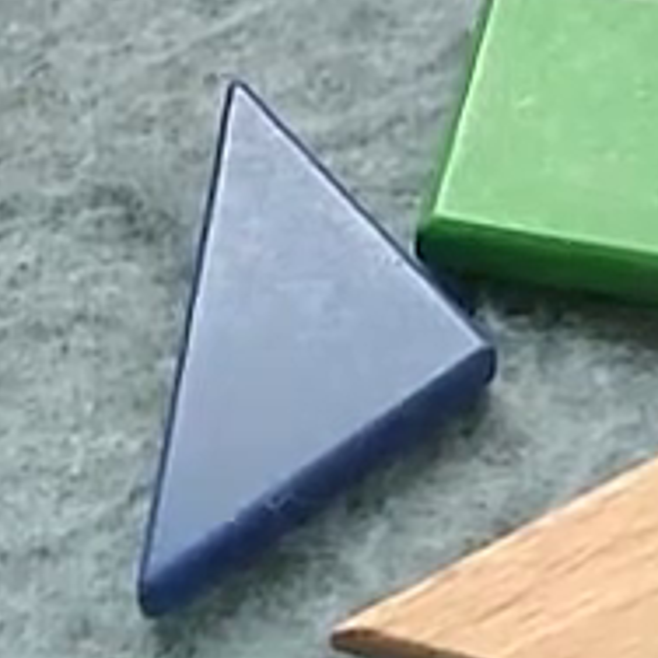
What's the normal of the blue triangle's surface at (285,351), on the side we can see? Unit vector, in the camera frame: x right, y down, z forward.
[-0.05, -0.47, -0.88]
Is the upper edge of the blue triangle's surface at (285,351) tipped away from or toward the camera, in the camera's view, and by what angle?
away by 27 degrees
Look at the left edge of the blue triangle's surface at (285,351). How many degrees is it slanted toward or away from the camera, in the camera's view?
away by 5 degrees
